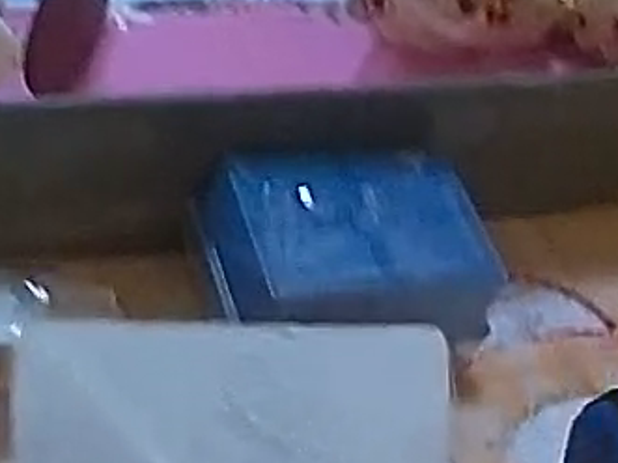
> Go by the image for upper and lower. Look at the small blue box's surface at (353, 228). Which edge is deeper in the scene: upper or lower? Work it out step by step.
Normal (right, down, forward): (0.29, -0.62, -0.73)
Result: Upper.
